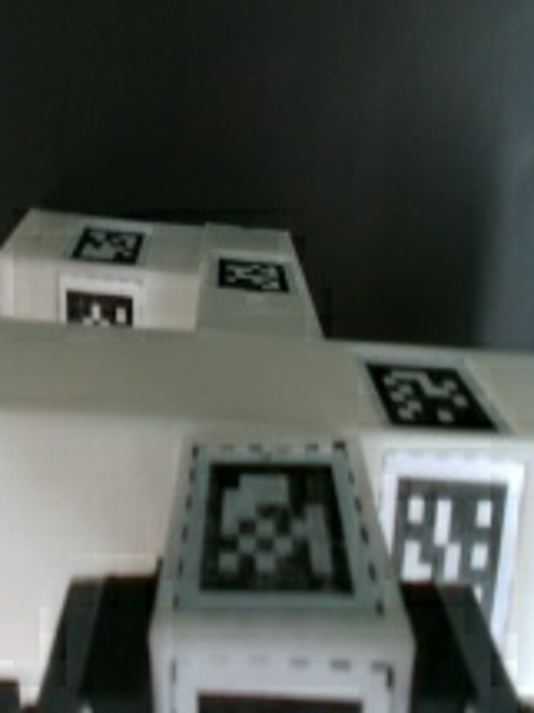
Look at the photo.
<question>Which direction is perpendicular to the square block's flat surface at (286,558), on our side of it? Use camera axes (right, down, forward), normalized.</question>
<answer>x=0.02, y=-0.91, z=-0.40</answer>
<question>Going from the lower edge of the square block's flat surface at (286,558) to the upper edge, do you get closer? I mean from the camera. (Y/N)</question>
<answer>N</answer>
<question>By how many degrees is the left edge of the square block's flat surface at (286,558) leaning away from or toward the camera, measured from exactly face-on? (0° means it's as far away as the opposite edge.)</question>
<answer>Toward by 4°.</answer>
